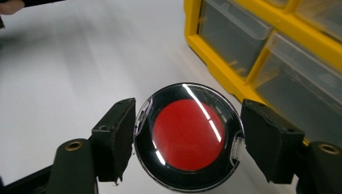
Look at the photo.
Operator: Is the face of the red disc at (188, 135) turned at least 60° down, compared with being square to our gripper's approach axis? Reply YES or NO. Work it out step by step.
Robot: Normal (right, down, forward): [-0.07, -0.37, -0.93]
Fingers: [-0.01, -0.31, 0.95]
Result: NO
